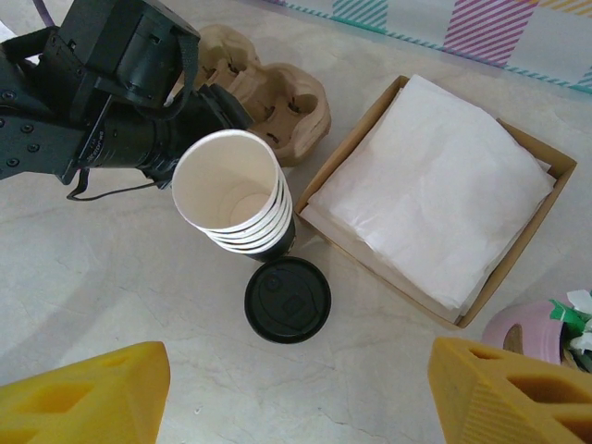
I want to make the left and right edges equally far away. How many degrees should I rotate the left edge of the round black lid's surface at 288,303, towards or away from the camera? 0°
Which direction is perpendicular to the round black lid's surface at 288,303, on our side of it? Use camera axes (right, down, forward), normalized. (0.02, -0.27, -0.96)
